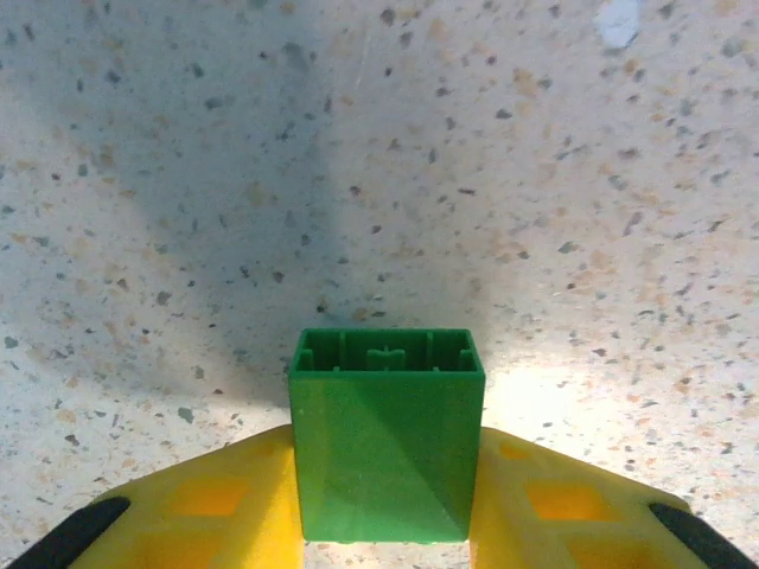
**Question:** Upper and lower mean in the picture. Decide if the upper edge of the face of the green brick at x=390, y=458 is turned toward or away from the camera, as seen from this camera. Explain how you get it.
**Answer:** Normal (right, down, forward): x=-0.01, y=0.31, z=-0.95
Result: Toward.

